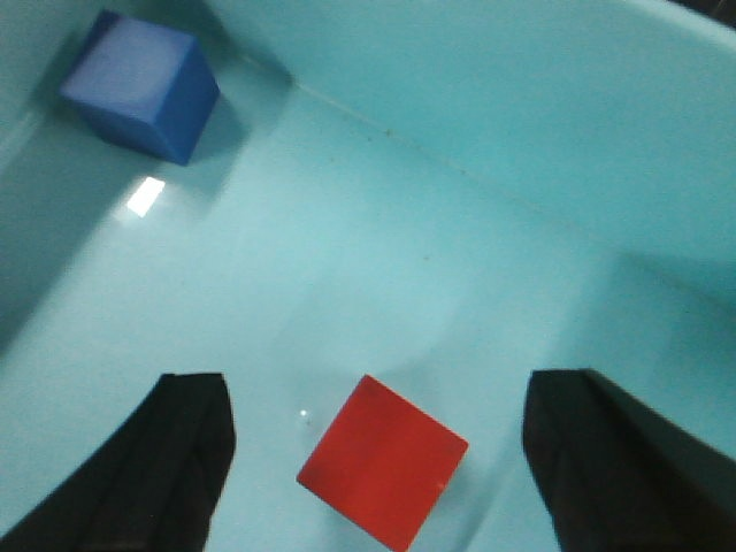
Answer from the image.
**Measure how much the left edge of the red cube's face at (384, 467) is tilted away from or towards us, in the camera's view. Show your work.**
Normal (right, down, forward): x=0.02, y=-0.27, z=-0.96
Result: Towards by 3°.

